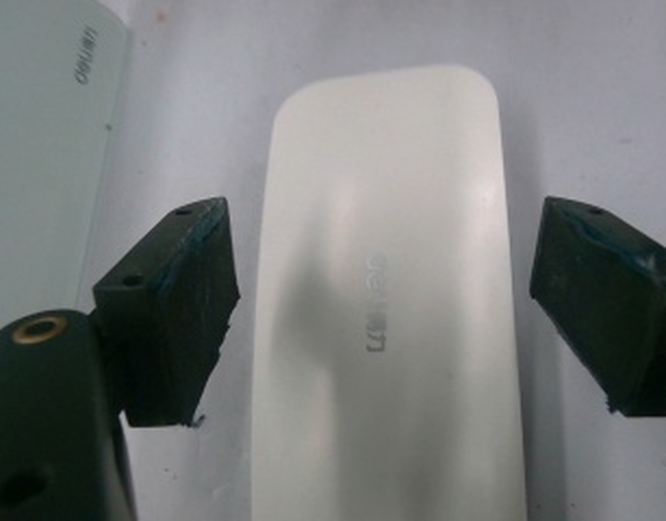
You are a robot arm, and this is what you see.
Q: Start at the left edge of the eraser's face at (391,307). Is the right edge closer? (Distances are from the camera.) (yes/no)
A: Yes.
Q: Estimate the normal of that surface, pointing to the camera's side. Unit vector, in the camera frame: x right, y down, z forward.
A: x=-0.26, y=-0.22, z=-0.94
